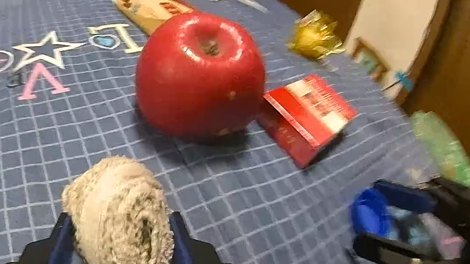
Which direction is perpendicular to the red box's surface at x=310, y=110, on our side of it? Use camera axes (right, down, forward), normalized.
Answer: x=0.35, y=-0.66, z=-0.67
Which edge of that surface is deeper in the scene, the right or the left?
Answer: right
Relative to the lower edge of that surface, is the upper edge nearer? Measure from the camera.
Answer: no
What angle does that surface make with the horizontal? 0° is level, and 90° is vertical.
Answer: 1°
